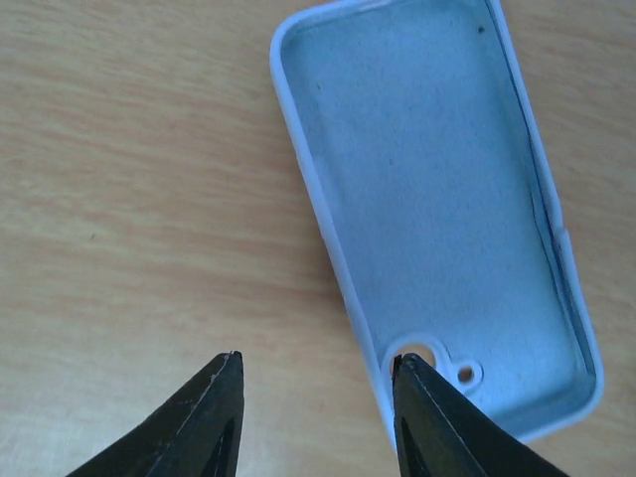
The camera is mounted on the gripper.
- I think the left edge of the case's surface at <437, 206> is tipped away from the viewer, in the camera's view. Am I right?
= No
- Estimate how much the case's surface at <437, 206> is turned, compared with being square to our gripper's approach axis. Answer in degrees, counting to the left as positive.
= -6
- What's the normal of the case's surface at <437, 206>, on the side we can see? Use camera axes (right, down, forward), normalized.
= (0.09, 0.04, -1.00)
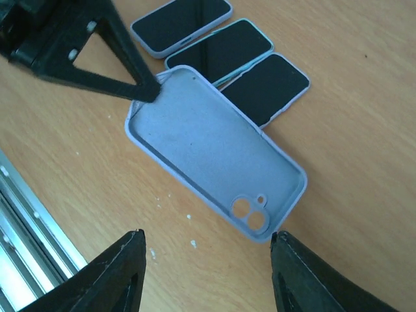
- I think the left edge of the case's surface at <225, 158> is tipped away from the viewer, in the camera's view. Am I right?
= No
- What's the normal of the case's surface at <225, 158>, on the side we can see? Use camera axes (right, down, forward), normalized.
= (0.17, -0.05, -0.98)
